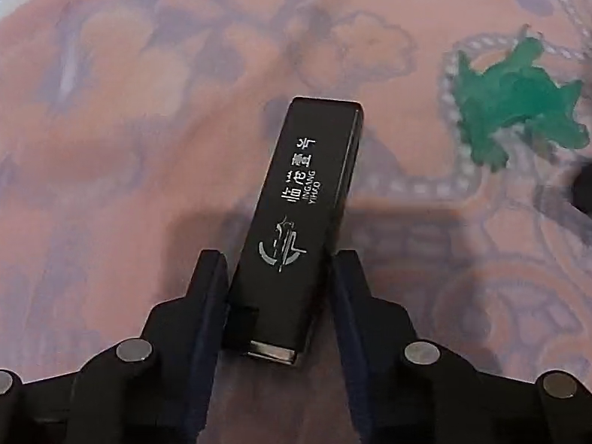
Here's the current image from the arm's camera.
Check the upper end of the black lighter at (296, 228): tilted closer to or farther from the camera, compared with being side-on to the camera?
Farther.
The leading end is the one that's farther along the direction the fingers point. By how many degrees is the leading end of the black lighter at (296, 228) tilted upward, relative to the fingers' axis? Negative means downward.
46
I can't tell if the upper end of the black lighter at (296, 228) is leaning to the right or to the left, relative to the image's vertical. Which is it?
Right.
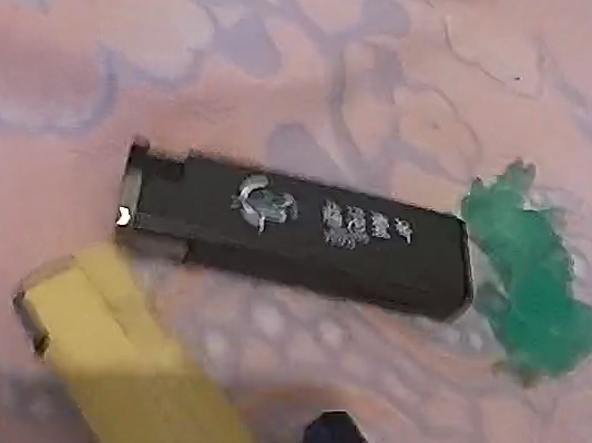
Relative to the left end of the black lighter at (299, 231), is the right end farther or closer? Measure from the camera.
Farther.
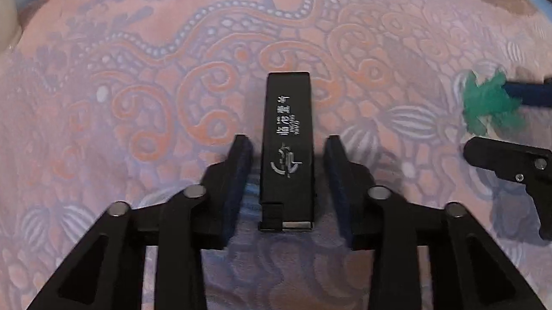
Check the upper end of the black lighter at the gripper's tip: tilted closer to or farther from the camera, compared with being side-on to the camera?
Farther.
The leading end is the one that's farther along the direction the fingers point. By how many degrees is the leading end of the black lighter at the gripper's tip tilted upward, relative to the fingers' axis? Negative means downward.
37
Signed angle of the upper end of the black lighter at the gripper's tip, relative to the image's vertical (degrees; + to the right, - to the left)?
1
